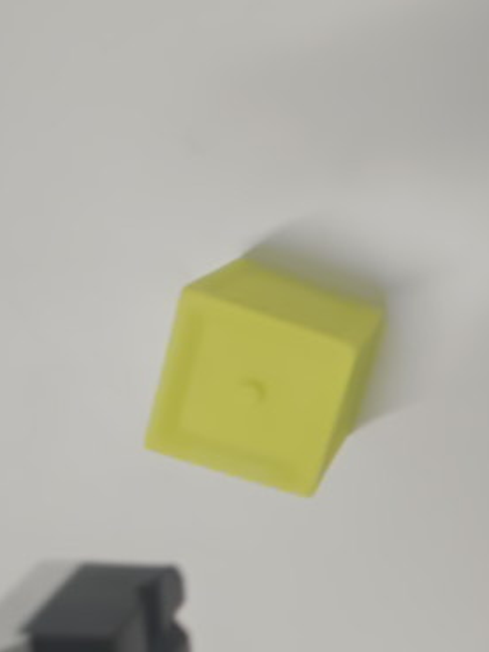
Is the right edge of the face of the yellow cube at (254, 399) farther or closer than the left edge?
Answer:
closer
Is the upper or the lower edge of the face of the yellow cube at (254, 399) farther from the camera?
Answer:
lower
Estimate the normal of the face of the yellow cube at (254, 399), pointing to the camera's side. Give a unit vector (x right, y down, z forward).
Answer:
(-0.30, 0.23, -0.93)
